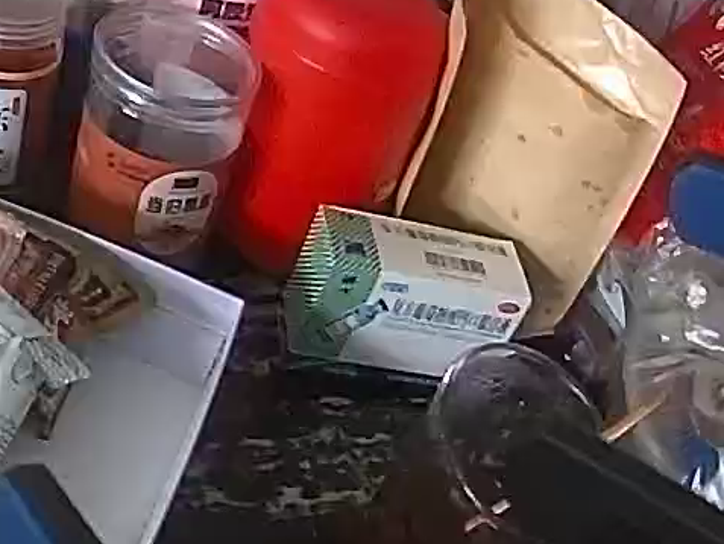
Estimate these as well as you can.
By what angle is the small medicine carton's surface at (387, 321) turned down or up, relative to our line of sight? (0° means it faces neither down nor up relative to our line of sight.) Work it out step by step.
Normal (right, down, forward): [0.13, 0.68, -0.72]
Result: 47 deg down
